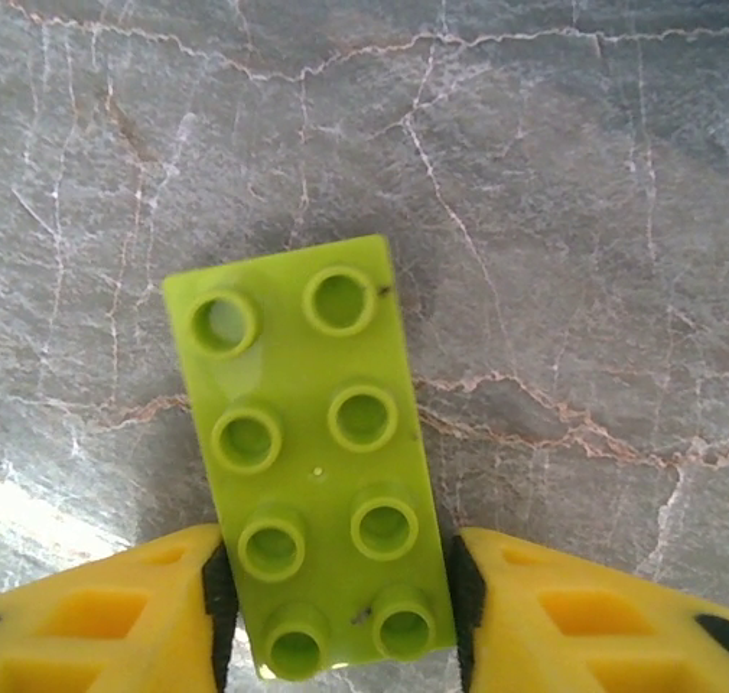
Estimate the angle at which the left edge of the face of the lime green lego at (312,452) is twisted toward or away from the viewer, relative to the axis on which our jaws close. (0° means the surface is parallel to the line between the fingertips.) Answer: toward the viewer by 2 degrees
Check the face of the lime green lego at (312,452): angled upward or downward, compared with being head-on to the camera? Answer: downward
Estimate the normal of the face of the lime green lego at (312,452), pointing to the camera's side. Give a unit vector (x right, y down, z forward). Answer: (0.07, 0.17, -0.98)
